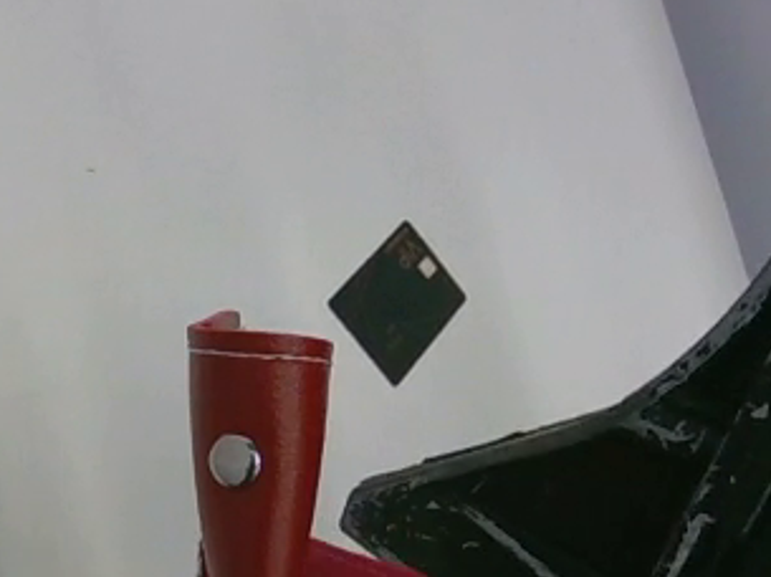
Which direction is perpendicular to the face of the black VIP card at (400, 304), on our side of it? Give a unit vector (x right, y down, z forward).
x=0.64, y=-0.40, z=-0.66

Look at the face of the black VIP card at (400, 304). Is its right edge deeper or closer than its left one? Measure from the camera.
deeper

